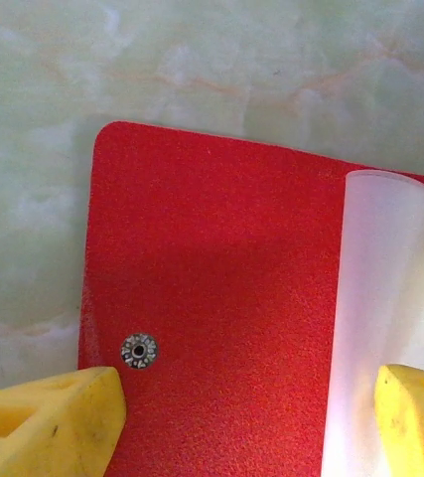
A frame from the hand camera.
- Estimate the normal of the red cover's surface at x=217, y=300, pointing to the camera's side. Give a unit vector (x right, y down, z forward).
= (0.16, -0.12, -0.98)
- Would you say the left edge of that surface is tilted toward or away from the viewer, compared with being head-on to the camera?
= Toward the viewer.
